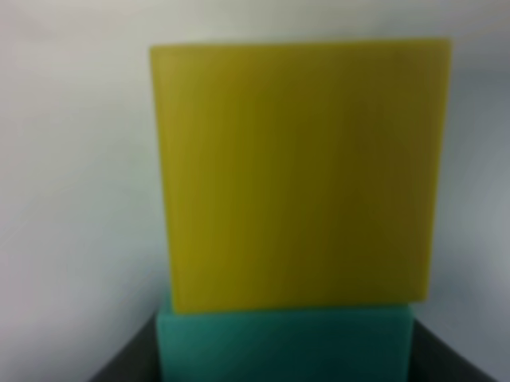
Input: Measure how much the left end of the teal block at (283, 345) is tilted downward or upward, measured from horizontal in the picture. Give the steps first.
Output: Ends: left (155, 345); right (415, 347)
Result: 0 degrees
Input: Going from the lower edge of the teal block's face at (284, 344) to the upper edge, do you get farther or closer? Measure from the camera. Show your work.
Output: Normal (right, down, forward): [0.00, 0.27, -0.96]
Result: closer
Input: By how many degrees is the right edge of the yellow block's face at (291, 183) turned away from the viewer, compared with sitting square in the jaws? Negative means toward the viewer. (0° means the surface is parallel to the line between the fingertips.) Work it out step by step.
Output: Normal (right, down, forward): [0.04, 0.35, -0.94]
Line between the fingertips: [1.00, 0.01, 0.03]
Result: 1
